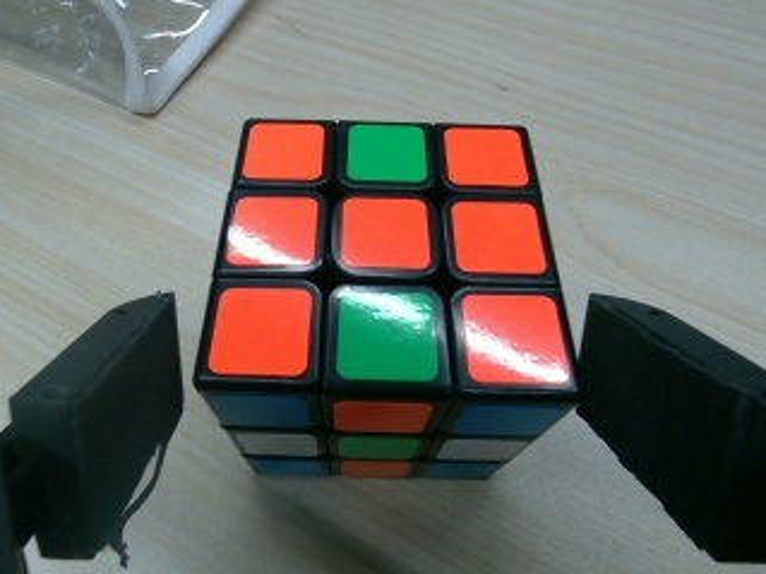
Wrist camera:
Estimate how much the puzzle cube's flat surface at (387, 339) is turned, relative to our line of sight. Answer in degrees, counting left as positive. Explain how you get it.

Normal (right, down, forward): (0.06, -0.52, -0.85)
Result: -5

